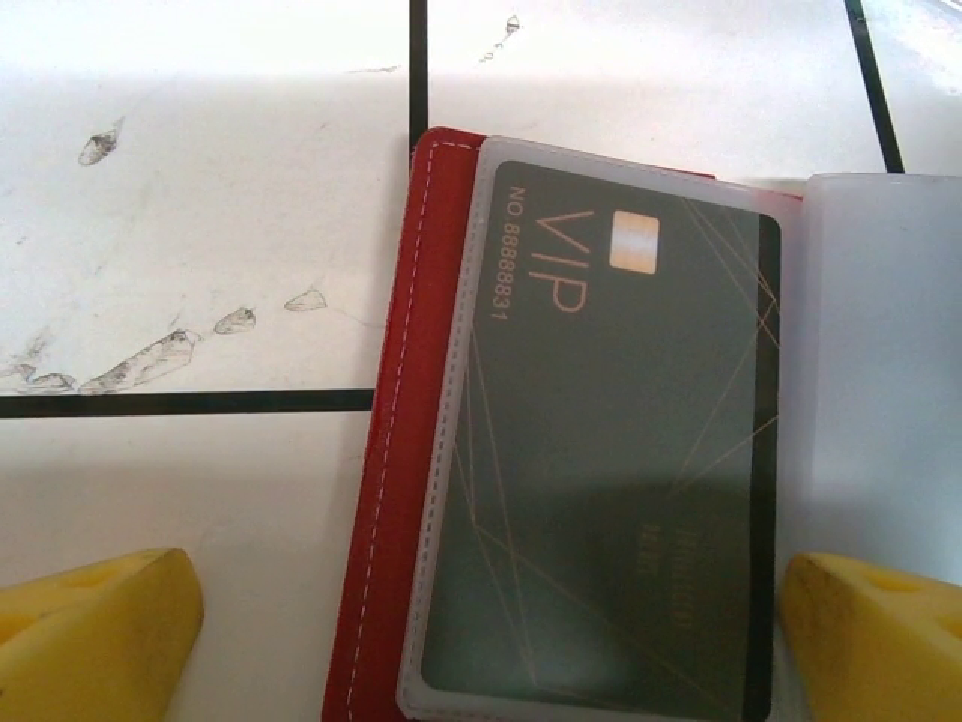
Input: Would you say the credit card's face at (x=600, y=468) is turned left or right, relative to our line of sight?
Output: right
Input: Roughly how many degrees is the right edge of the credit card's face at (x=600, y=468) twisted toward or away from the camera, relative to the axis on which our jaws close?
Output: away from the camera by 5 deg
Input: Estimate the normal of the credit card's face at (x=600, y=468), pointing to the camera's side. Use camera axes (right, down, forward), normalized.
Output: [0.09, -0.26, -0.96]
